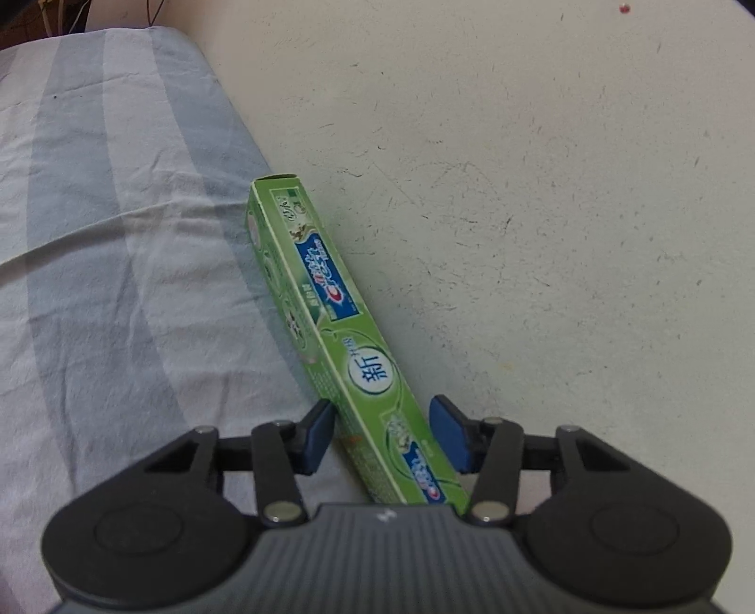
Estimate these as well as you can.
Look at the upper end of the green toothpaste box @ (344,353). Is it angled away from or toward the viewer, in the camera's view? Away
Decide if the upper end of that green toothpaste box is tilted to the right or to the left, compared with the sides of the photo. Left
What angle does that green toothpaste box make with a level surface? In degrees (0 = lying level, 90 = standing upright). 4 degrees
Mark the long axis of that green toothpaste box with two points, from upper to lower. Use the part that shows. (262,177) and (436,525)
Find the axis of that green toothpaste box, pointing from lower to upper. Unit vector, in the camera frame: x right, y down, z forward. [-0.46, -0.81, 0.36]
